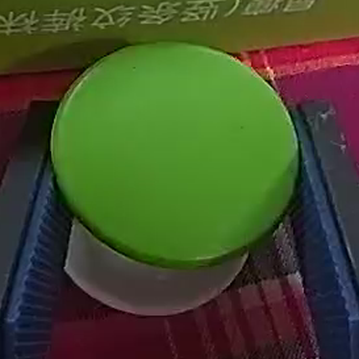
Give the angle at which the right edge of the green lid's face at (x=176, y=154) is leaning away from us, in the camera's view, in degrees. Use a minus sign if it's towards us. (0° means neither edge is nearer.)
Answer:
9
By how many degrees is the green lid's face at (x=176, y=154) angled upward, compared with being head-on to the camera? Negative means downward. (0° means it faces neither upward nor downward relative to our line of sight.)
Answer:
25
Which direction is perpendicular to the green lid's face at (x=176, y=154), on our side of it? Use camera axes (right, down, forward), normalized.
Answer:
(0.15, -0.40, -0.91)
